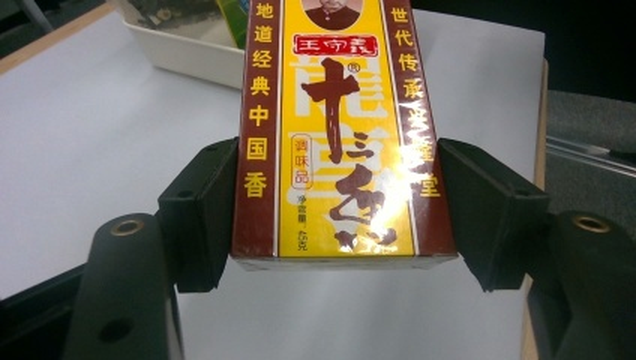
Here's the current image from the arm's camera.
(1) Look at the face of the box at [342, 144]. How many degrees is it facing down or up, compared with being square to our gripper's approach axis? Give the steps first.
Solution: Normal (right, down, forward): [0.05, -0.38, -0.92]
Fingers: [0.00, -0.30, 0.95]
Result: 40° up
